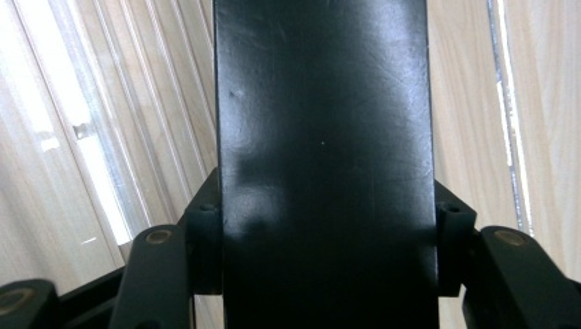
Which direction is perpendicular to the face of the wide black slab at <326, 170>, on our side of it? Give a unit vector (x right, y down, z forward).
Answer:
[0.01, -0.01, -1.00]
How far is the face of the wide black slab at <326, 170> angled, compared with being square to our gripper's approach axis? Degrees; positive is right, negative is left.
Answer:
0
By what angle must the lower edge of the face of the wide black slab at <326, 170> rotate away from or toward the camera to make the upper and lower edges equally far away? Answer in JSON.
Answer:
{"turn": "toward", "degrees": 1}
